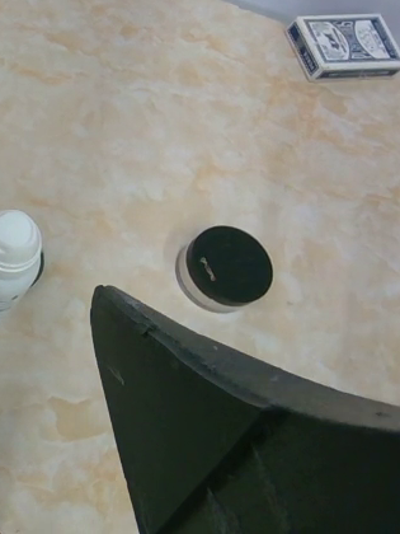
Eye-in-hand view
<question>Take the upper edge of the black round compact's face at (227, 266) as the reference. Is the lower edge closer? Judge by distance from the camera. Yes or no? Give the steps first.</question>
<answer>Normal (right, down, forward): (0.43, -0.31, -0.85)
Result: Yes</answer>
